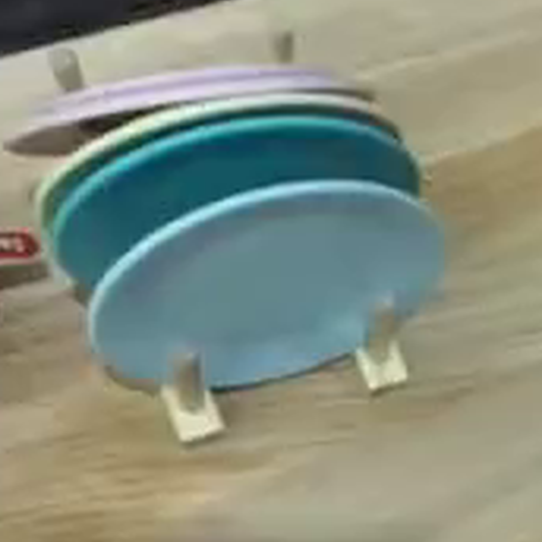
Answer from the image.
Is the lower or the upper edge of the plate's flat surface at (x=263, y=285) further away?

lower

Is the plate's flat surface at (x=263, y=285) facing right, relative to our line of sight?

yes

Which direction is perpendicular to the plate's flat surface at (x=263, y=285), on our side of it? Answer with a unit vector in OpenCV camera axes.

(0.29, 0.81, -0.51)

